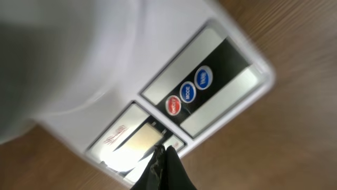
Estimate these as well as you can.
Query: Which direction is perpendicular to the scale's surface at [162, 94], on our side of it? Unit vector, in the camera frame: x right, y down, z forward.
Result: x=-0.05, y=0.39, z=-0.92
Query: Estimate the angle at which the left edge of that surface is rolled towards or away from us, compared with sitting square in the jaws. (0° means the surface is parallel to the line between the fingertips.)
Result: Away from us by 3°.
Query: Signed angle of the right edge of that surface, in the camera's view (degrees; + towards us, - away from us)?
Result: 5
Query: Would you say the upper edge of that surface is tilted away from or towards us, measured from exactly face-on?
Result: Towards us.
